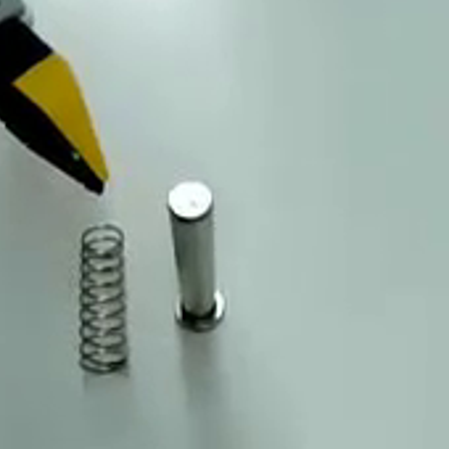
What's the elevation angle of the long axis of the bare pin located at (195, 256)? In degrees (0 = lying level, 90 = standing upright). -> 90 degrees
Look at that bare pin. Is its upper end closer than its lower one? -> Yes
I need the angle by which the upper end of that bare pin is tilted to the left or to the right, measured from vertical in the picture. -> 5 degrees left
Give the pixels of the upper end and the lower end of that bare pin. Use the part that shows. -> (188, 180) and (202, 331)
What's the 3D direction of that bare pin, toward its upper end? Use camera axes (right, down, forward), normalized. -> [-0.01, -0.61, -0.79]
